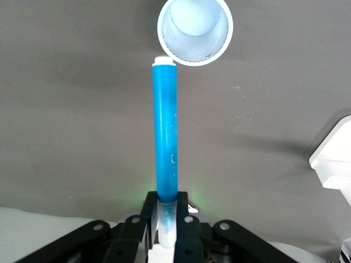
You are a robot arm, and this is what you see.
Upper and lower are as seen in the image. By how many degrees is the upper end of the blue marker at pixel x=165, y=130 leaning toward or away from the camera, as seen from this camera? Toward by 16°.
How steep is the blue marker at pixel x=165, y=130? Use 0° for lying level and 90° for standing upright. 27°.
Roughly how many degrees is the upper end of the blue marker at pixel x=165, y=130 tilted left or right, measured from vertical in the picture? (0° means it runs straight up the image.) Left by 2°.
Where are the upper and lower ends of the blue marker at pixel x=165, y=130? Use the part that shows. x=163, y=56 and x=167, y=203
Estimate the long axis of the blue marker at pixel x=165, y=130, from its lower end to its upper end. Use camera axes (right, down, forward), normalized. x=-0.02, y=-0.97, z=-0.26
